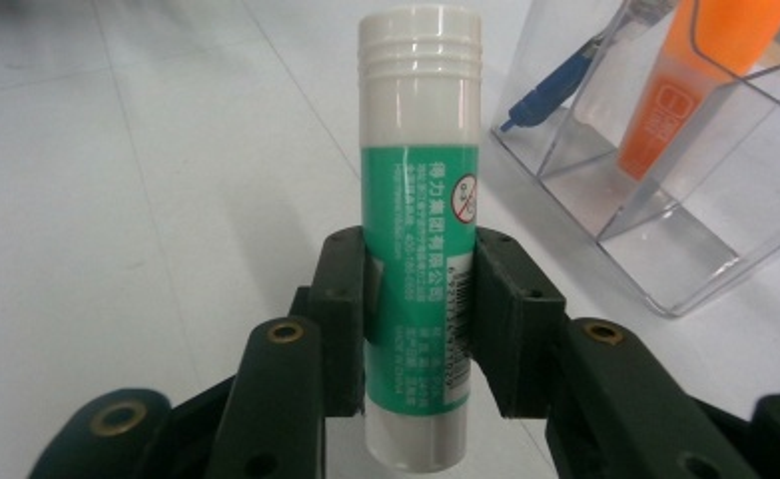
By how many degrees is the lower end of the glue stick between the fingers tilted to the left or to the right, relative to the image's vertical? left by 1 degree
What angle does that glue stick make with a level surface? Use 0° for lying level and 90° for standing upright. 44 degrees
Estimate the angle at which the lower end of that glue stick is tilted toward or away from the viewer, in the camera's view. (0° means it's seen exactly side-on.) away by 10 degrees
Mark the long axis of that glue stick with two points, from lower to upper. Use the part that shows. <415, 472> and <419, 4>
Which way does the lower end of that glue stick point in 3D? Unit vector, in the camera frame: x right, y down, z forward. [0.00, 0.99, 0.14]
